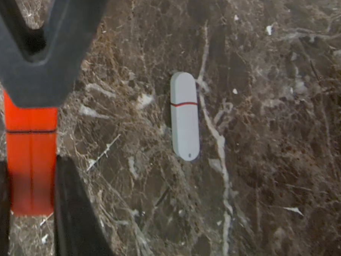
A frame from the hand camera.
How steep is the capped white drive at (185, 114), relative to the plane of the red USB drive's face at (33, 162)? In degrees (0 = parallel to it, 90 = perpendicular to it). 23°
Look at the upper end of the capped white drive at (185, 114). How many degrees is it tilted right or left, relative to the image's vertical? 3° left
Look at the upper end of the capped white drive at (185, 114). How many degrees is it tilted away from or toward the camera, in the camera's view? 13° toward
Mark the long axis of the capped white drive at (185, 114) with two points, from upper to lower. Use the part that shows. (182, 72) and (187, 161)
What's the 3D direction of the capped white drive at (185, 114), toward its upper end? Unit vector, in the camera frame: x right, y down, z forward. x=0.03, y=-0.96, z=-0.26
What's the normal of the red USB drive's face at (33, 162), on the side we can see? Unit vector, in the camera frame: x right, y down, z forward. x=0.40, y=0.61, z=-0.69
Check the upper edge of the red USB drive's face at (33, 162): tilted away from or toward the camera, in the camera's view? toward
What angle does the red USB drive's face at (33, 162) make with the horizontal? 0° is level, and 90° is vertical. 24°
